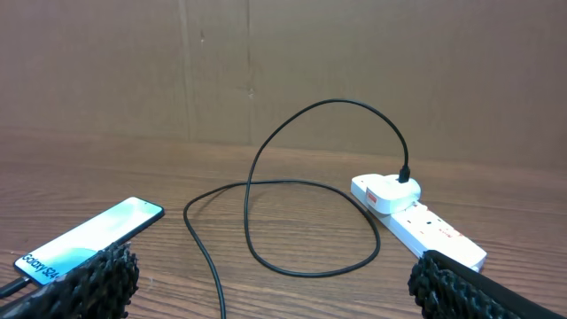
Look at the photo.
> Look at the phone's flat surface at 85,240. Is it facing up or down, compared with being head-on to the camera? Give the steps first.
Normal (right, down, forward): x=0.00, y=-0.90, z=-0.44
Result: up
